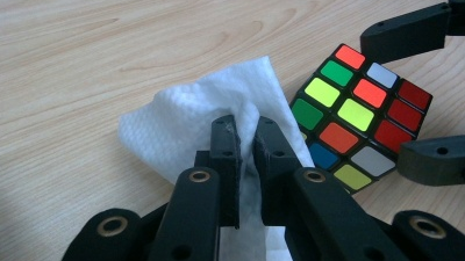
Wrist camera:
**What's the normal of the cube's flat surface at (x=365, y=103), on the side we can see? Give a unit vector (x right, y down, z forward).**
x=0.15, y=-0.51, z=-0.85

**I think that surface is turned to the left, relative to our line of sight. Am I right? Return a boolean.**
false

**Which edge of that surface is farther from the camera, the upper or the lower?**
upper

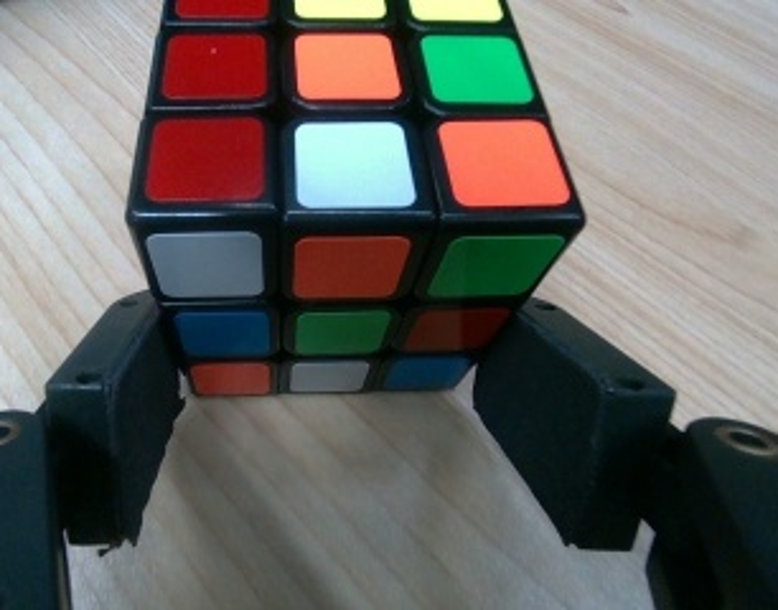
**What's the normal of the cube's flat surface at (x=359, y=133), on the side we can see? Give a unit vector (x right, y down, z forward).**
x=0.20, y=-0.44, z=-0.88

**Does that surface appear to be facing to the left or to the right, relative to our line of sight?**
right

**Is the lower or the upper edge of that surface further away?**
upper

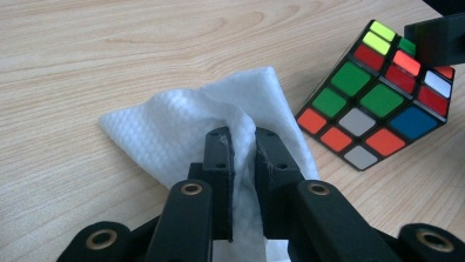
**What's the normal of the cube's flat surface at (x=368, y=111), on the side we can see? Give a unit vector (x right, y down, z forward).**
x=-0.54, y=0.57, z=-0.62

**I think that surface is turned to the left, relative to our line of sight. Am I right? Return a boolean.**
true

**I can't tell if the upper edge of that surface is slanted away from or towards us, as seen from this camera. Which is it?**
towards

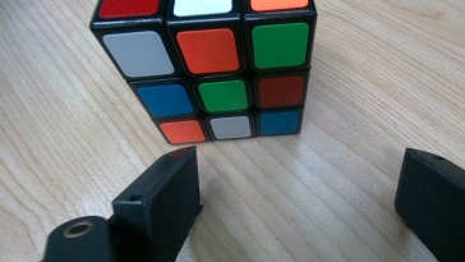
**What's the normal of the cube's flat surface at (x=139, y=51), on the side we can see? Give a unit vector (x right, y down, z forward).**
x=-0.01, y=0.81, z=-0.58

